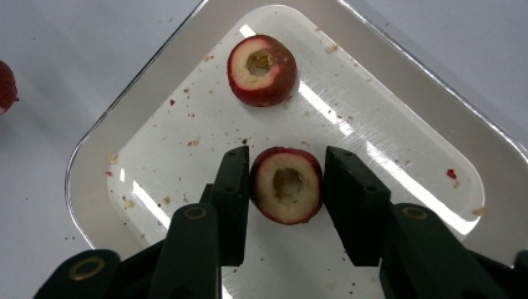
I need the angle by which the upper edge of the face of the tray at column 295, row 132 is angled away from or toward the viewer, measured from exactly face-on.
7° away from the viewer
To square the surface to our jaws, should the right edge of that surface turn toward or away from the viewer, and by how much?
turn it 13° away from the viewer
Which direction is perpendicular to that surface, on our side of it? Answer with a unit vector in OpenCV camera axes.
[-0.22, -0.05, -0.97]
